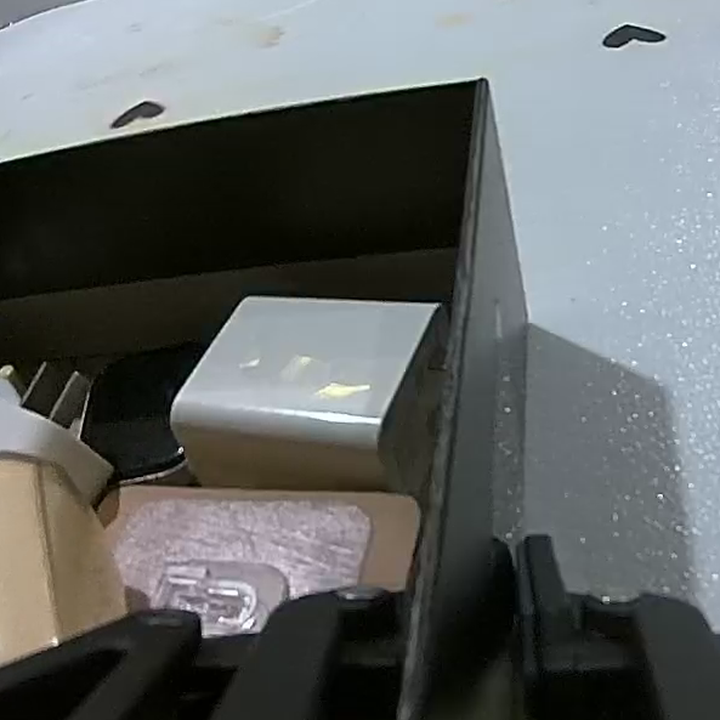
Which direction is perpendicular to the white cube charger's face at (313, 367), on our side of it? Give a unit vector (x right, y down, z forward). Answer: [-0.24, -0.73, -0.64]
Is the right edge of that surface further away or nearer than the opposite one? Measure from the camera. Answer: Nearer.
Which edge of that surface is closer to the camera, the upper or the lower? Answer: The lower edge.
